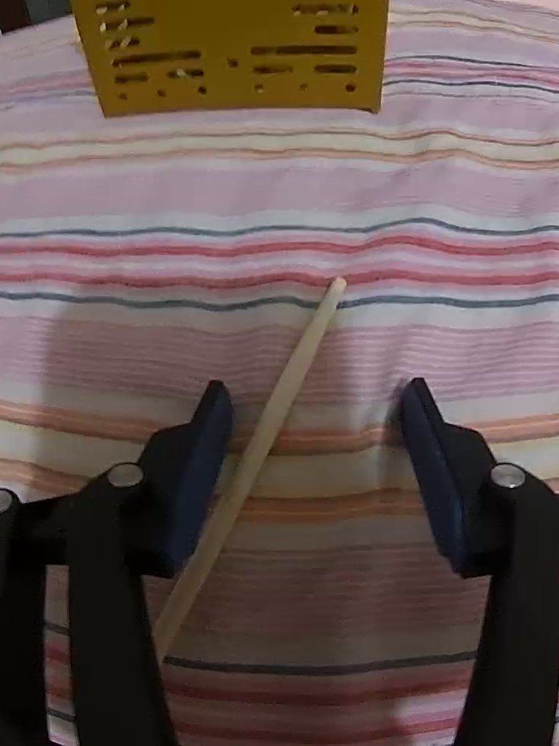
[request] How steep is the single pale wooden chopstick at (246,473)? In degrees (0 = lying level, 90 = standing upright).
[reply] 0°
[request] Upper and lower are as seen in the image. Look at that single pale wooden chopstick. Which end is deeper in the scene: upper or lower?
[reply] Upper
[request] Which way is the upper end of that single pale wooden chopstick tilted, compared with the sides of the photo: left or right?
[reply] Right
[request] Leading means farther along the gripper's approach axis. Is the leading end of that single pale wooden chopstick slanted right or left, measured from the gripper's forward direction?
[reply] Right
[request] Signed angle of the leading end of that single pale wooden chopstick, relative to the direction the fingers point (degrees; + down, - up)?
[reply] -39
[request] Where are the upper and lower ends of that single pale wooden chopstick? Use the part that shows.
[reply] (340,277) and (150,661)
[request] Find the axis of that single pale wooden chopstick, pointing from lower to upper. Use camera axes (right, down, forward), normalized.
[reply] [0.42, -0.84, 0.34]
